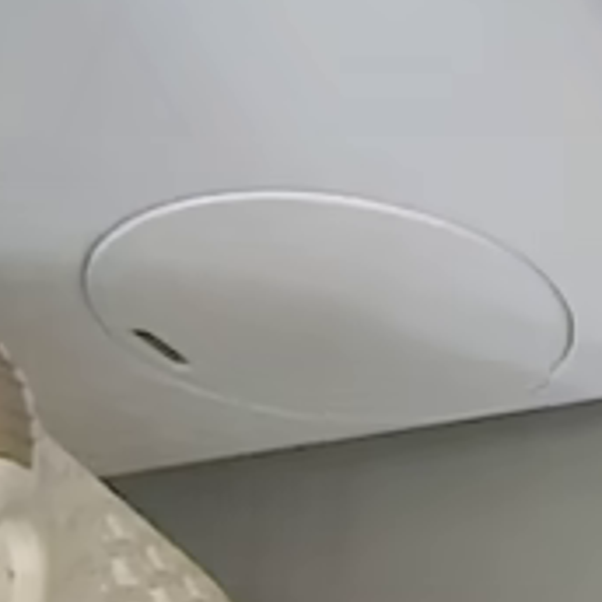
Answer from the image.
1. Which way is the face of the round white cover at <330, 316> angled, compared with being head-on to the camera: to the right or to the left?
to the left
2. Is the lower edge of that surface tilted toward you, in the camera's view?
no
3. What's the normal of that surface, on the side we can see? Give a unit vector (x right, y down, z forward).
x=-0.14, y=0.85, z=-0.50
